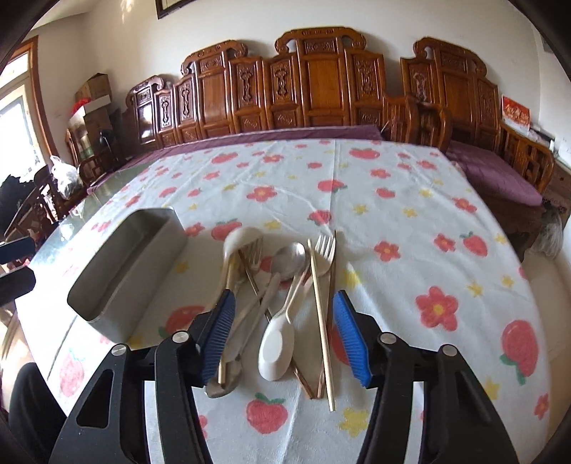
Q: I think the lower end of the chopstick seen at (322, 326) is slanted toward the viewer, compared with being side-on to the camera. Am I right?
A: Yes.
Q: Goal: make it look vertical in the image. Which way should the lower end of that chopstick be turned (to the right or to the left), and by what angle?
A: Turn it to the left by 8°.
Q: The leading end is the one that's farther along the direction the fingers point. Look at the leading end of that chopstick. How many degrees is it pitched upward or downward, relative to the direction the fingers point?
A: Upward by 28°.
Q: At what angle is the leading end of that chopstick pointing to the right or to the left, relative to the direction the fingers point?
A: To the left by 2°.
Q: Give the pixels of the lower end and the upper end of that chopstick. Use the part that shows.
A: (332, 411) and (309, 239)
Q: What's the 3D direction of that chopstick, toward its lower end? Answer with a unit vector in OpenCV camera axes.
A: [0.03, 0.64, -0.76]
